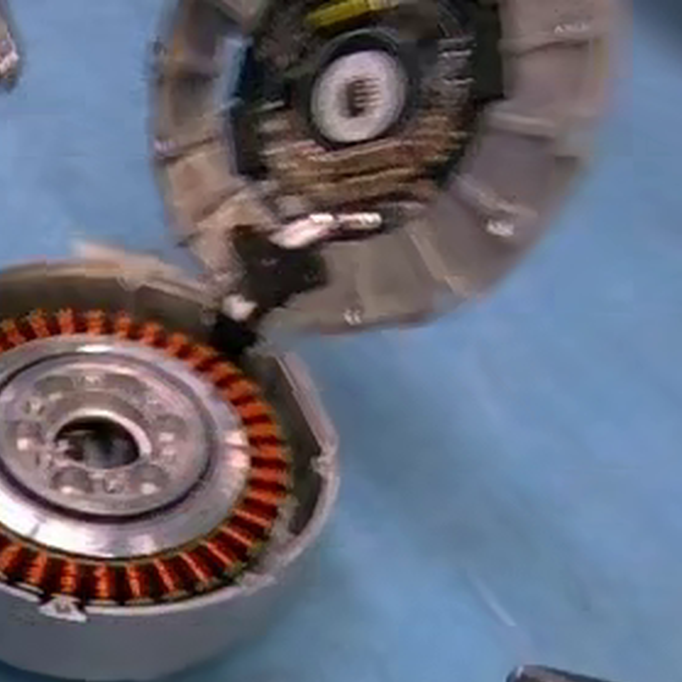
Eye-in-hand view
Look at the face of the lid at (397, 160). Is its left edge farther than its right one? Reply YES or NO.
YES
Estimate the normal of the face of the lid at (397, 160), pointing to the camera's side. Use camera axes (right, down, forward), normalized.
(-0.39, 0.18, -0.90)
